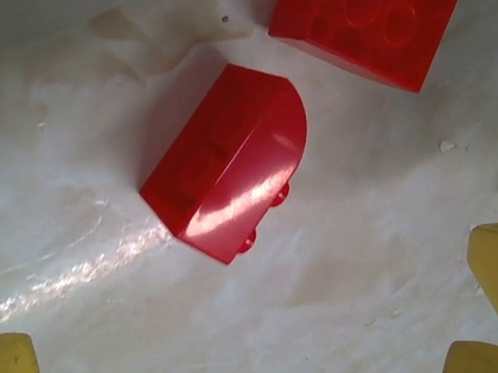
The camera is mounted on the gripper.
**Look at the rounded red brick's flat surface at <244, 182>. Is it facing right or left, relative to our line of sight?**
Right.

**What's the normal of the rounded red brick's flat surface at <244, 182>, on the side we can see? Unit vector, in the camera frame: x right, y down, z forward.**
[0.46, 0.32, -0.83]

